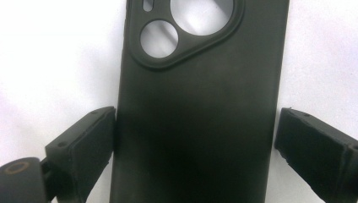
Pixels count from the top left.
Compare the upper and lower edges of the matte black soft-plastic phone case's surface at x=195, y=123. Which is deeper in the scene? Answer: Lower.
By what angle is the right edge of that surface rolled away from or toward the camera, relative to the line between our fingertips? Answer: 2 degrees toward.
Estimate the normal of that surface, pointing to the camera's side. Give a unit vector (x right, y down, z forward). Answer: [-0.03, 0.08, -1.00]
